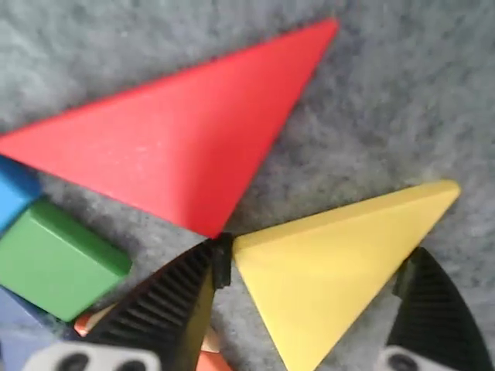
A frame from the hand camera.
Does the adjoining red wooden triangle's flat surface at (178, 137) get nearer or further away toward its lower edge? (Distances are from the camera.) Further away.
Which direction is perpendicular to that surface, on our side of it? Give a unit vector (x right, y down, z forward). x=-0.03, y=0.45, z=-0.89
